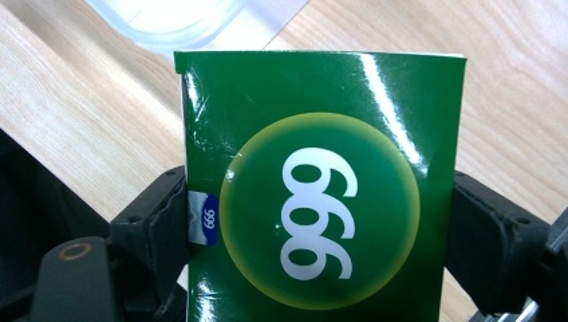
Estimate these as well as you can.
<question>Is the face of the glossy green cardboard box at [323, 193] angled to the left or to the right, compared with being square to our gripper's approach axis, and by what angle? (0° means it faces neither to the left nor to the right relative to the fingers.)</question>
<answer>left by 3°</answer>
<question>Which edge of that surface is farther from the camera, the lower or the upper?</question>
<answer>lower</answer>
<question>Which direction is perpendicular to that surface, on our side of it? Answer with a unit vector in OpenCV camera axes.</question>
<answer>x=-0.04, y=0.14, z=-0.99</answer>
